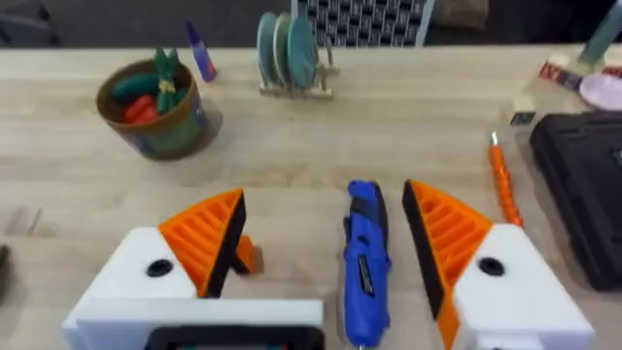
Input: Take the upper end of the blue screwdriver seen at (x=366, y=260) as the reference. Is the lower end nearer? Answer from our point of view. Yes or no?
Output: Yes.
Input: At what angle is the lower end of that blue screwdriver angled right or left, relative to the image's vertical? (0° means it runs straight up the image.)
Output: 1 degree left.
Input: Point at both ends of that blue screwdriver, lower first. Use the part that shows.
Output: (x=364, y=349) and (x=367, y=180)
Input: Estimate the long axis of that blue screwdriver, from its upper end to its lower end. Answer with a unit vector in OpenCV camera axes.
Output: x=-0.10, y=0.83, z=-0.55
